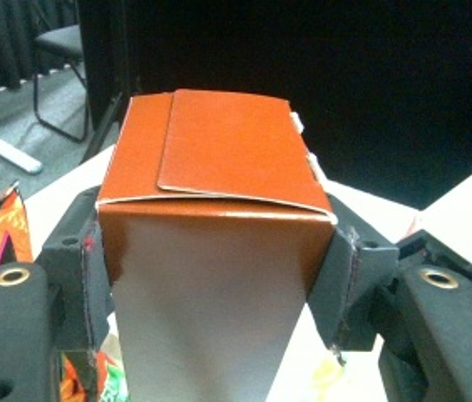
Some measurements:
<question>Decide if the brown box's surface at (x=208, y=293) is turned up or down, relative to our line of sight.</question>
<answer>Down.</answer>
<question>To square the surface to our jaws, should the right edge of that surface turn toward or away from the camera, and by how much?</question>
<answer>Turn it 3° away from the camera.</answer>
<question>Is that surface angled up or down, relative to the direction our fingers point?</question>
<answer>Down.</answer>
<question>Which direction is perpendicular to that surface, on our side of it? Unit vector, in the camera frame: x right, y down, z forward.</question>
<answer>[0.10, 0.57, -0.82]</answer>
